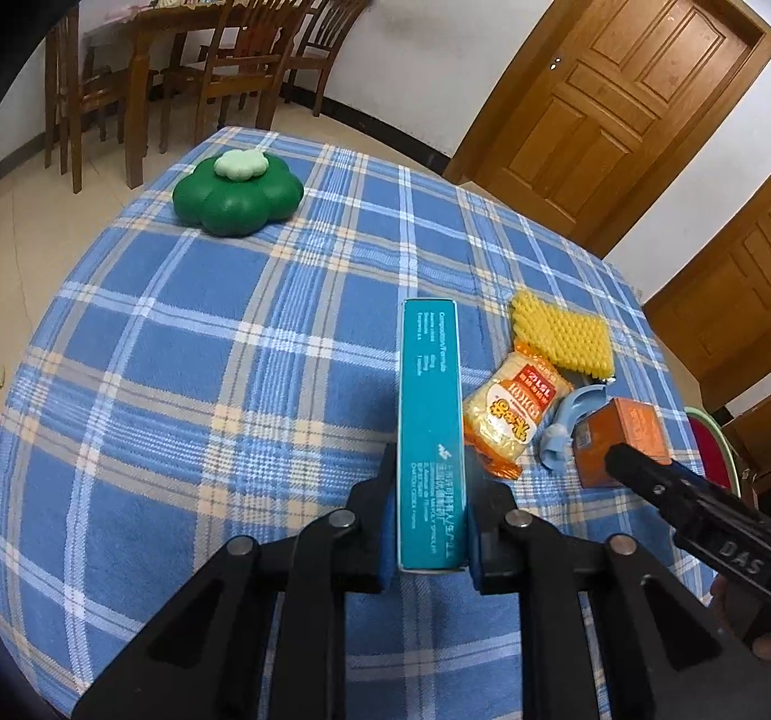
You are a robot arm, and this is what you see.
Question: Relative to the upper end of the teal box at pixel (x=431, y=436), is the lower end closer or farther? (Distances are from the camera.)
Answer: closer

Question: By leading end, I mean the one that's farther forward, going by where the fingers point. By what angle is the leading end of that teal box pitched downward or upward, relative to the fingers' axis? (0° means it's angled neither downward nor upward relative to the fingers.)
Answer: 50 degrees upward

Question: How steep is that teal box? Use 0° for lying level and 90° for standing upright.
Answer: 9 degrees

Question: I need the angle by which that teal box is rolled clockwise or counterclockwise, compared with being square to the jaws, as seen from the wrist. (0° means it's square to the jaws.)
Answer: 1 degree counterclockwise

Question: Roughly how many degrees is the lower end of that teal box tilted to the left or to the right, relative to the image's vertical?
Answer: 1 degree to the right

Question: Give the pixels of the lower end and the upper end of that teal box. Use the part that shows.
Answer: (x=432, y=572) and (x=430, y=298)

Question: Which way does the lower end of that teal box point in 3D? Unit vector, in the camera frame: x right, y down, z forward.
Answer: (-0.05, 0.90, -0.43)

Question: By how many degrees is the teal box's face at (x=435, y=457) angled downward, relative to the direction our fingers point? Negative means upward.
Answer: -40

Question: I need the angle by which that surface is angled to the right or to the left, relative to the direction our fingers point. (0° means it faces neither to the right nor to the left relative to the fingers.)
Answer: 1 degree to the left

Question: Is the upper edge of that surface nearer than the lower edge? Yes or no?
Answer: no

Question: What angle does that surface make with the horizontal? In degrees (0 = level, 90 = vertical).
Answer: 26 degrees

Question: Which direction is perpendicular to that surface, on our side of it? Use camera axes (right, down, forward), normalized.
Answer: (-0.13, -0.44, -0.89)

